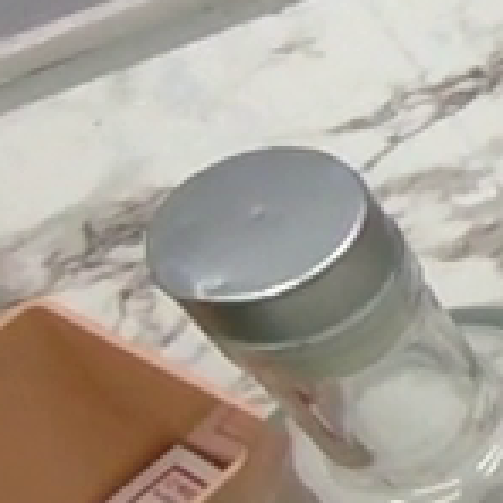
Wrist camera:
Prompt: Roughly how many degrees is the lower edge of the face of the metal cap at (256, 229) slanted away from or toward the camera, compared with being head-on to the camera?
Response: 36 degrees toward the camera

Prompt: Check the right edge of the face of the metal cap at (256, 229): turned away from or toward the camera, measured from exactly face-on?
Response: Toward the camera

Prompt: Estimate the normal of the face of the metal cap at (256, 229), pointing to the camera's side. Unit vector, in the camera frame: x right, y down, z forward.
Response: (-0.37, -0.54, -0.76)

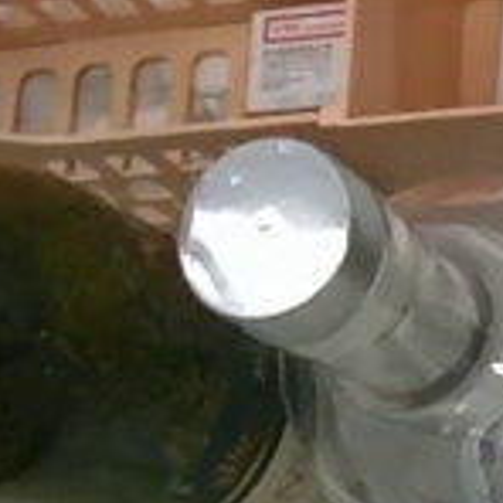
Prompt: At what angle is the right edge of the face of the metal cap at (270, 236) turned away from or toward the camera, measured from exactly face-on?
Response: 30 degrees toward the camera

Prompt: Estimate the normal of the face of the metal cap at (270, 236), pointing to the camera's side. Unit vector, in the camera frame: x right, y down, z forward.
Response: (-0.50, -0.26, -0.83)

